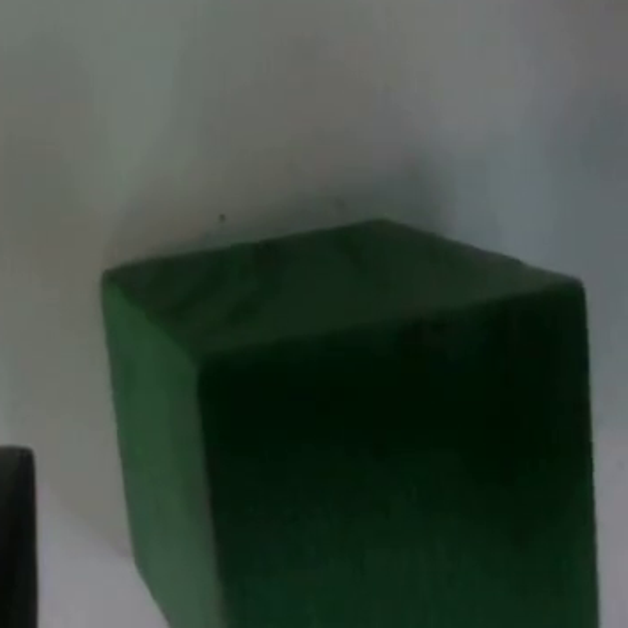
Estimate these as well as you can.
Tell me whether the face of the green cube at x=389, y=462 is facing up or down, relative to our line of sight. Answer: Down.
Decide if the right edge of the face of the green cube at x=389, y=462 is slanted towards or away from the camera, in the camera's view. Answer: Away.
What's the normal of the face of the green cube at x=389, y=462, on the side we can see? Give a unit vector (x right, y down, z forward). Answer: x=0.38, y=0.22, z=-0.90
